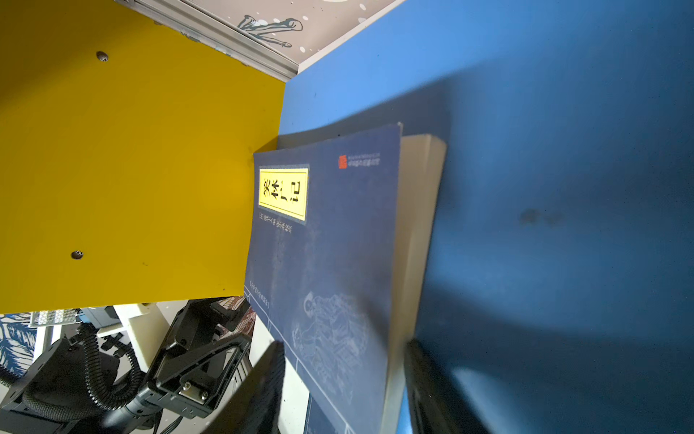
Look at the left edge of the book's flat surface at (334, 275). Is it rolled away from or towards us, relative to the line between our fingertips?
away

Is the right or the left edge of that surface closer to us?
right

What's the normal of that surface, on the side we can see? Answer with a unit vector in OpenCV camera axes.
[-0.80, -0.03, -0.61]

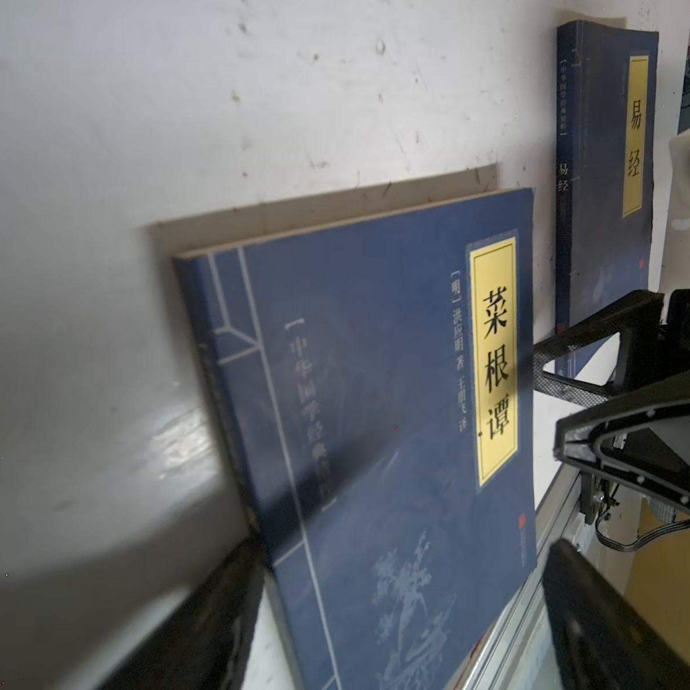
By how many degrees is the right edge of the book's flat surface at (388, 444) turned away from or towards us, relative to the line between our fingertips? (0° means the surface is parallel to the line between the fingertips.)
away by 46°

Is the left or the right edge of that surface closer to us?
left

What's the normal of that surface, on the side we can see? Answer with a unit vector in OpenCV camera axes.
[0.62, 0.19, -0.76]

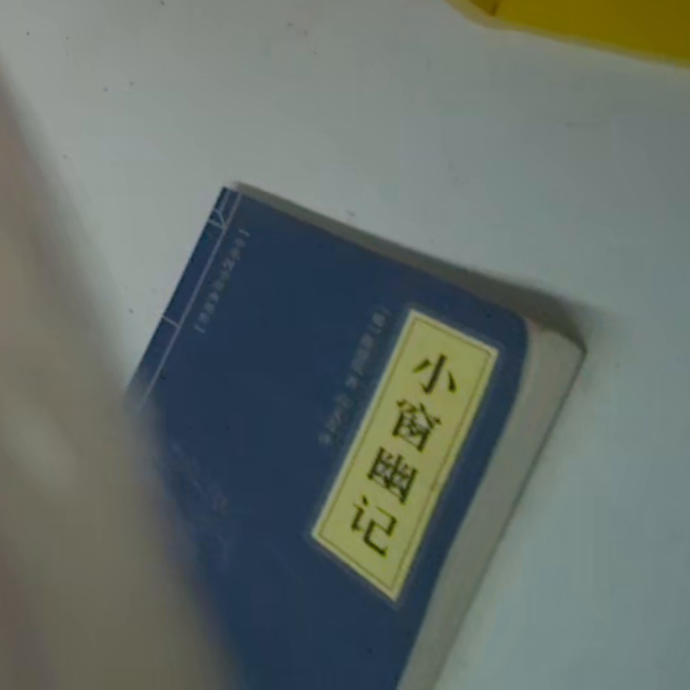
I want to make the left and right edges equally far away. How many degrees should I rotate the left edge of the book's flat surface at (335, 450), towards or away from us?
turn it towards us by 30°

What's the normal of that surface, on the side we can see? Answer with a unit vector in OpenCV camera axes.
[-0.49, -0.24, -0.84]

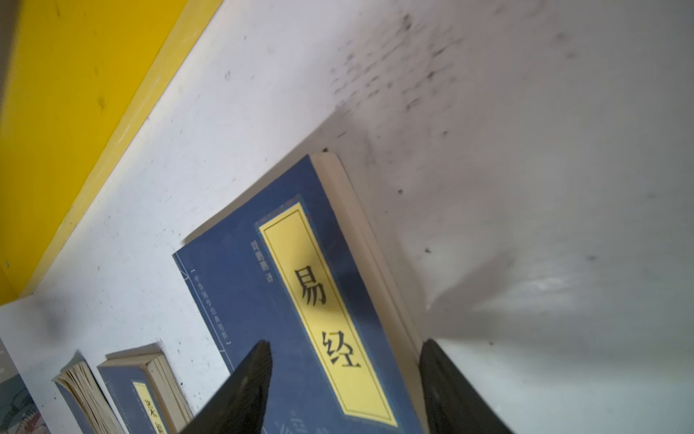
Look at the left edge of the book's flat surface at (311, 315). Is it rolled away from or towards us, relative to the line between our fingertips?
away

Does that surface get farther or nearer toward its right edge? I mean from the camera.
nearer

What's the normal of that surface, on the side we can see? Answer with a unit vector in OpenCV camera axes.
[-0.47, 0.24, -0.85]

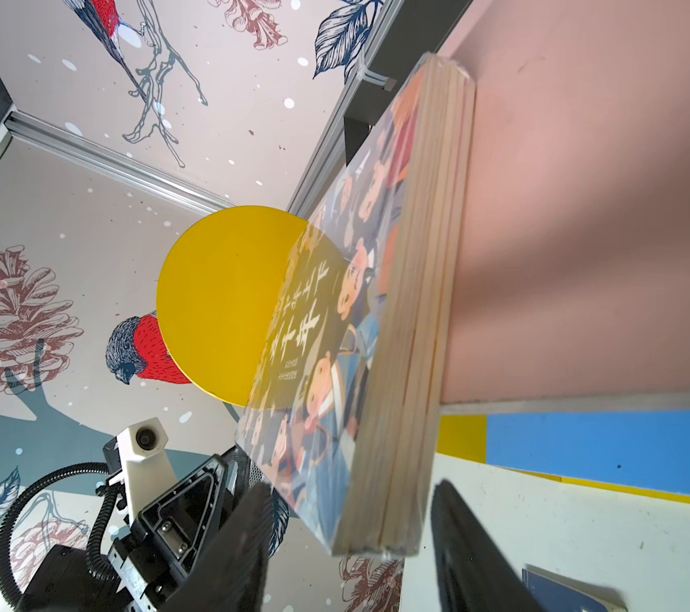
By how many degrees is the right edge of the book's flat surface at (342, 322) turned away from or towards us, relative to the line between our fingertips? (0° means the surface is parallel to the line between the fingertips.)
towards by 63°

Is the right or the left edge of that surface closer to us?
right

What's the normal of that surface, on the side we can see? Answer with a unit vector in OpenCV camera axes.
[-0.89, -0.32, -0.32]

